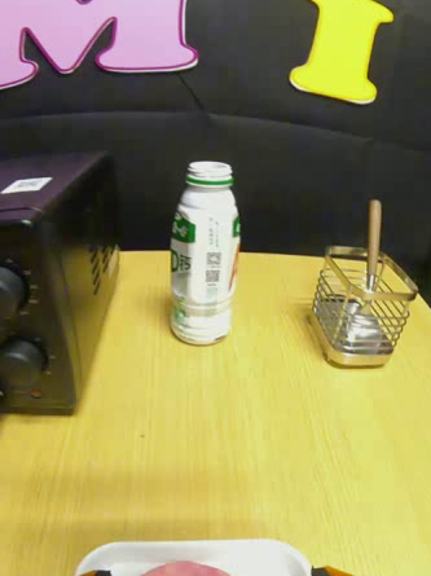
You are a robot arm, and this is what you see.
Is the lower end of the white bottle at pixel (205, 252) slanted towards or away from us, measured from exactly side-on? Away from us.
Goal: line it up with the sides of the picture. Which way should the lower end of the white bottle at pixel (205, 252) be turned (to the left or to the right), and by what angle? Turn it to the right by 2 deg.
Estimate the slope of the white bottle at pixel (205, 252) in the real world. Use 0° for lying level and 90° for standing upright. 84 deg.
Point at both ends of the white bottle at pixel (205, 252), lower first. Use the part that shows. (202, 345) and (209, 161)
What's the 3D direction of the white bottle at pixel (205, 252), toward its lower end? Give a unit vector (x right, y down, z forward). [-0.04, 0.91, 0.41]
